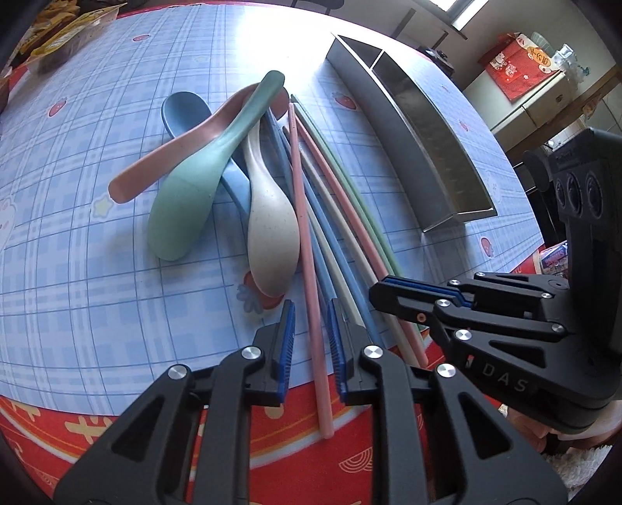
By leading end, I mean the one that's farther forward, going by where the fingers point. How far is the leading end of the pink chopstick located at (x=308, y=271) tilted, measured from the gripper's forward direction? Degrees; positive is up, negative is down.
59

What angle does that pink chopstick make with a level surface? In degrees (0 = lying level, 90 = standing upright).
2 degrees

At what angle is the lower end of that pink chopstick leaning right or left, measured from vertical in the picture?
right by 7 degrees

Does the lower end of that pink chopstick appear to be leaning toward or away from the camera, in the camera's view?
toward the camera

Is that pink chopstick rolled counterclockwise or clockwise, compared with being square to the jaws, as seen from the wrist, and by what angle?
counterclockwise by 8 degrees

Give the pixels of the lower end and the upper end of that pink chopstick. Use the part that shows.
(x=328, y=439) and (x=289, y=103)

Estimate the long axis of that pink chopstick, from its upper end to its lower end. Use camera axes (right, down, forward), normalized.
[0.11, 0.96, -0.25]

